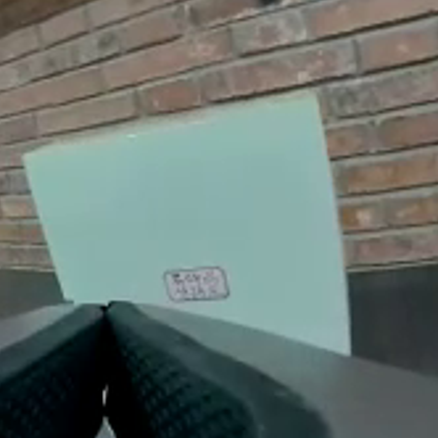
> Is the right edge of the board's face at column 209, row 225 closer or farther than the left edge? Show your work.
Normal (right, down, forward): x=-0.17, y=0.39, z=-0.91
Result: Closer
